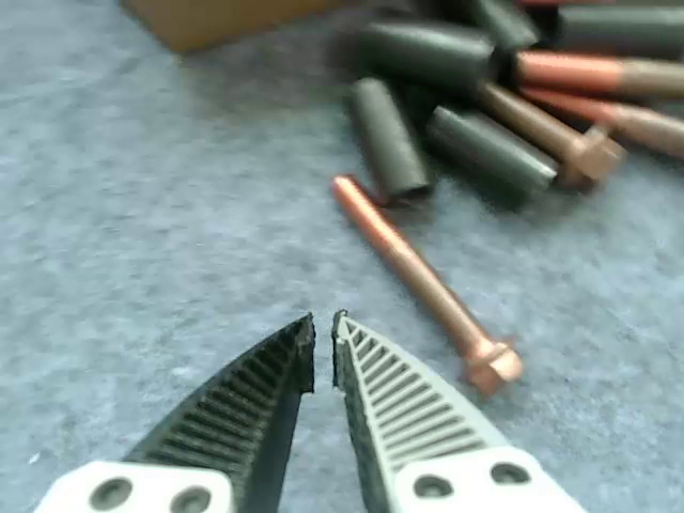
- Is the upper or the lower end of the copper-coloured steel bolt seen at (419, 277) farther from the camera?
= Upper
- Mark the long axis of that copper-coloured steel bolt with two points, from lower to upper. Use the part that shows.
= (510, 383) and (335, 178)
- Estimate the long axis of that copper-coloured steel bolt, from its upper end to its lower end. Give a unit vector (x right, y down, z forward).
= [0.60, 0.74, -0.29]
